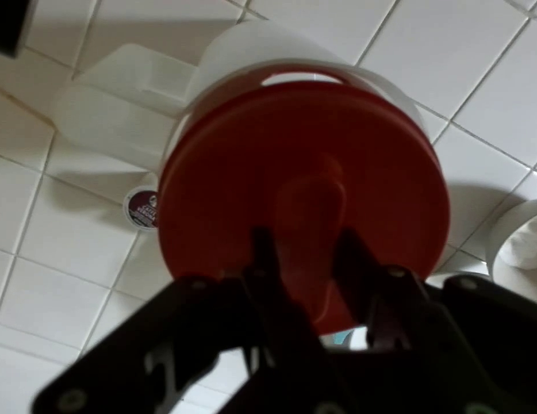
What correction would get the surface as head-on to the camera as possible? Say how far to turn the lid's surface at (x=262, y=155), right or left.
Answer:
Turn it 2° left.
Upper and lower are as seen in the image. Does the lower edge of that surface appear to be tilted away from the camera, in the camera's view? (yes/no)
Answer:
Yes.
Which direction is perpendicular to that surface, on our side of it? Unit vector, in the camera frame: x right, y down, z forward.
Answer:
[0.04, 0.50, -0.86]
